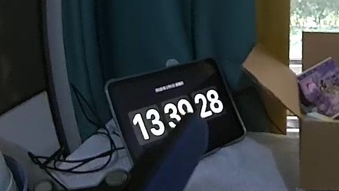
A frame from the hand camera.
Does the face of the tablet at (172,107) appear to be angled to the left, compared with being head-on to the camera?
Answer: no
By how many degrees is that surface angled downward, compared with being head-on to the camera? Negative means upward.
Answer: -12
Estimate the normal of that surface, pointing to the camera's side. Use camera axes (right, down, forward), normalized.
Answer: (0.33, -0.22, -0.92)
